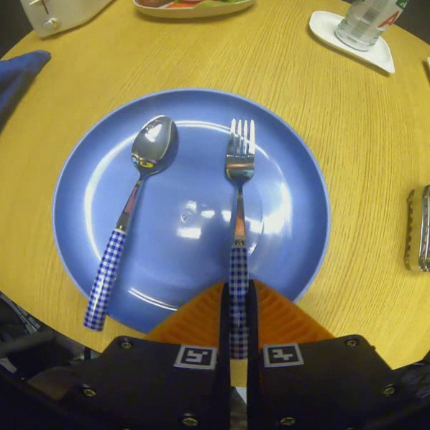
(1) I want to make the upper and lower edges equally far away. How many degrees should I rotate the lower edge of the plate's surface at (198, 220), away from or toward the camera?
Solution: turn it 4° away from the camera
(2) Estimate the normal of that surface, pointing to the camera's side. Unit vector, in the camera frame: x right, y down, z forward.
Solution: x=-0.01, y=-0.10, z=-0.99
